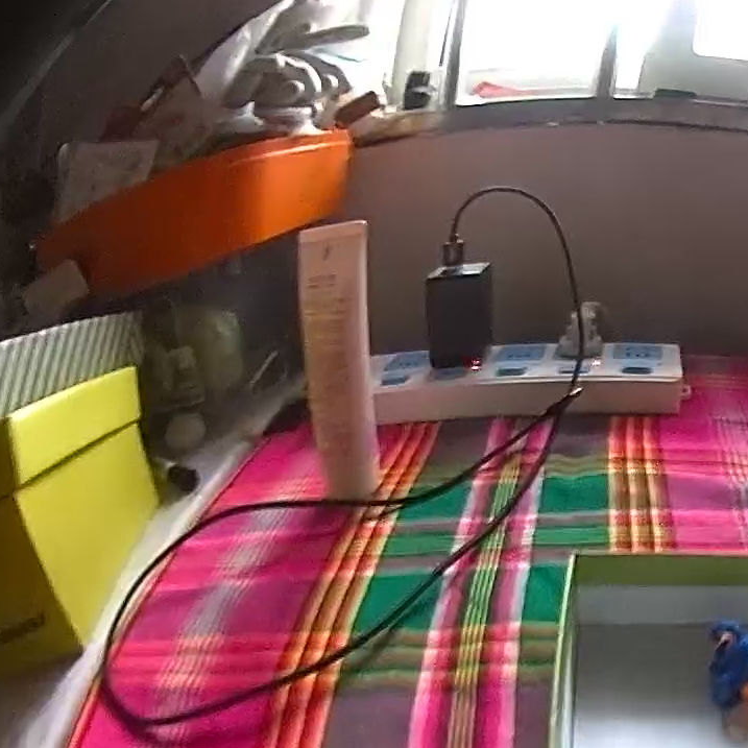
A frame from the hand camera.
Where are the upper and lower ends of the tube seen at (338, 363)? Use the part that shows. (339, 223) and (352, 502)
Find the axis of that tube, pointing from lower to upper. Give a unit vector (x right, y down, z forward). [-0.11, -0.96, -0.25]
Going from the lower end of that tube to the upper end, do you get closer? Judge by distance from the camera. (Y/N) Y
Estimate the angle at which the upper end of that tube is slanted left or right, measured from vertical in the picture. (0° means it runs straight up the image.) Left by 3°
